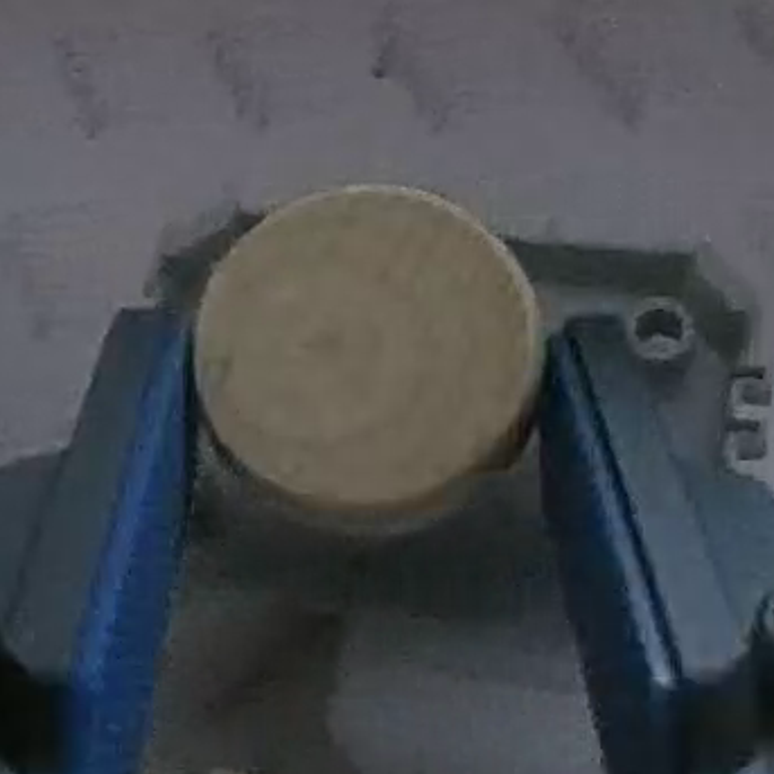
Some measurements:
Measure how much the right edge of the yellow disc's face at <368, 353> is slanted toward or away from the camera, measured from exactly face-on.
0°
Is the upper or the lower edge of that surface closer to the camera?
lower
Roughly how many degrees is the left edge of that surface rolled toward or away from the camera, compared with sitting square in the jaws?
away by 1°
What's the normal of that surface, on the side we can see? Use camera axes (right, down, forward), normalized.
[0.01, -0.31, -0.95]
